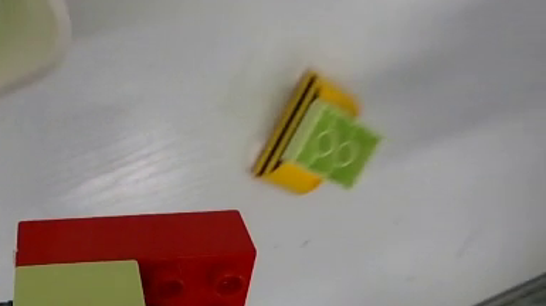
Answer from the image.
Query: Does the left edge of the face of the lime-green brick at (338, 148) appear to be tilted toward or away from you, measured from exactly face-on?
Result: toward
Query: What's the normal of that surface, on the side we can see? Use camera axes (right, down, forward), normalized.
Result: [0.56, 0.28, -0.78]
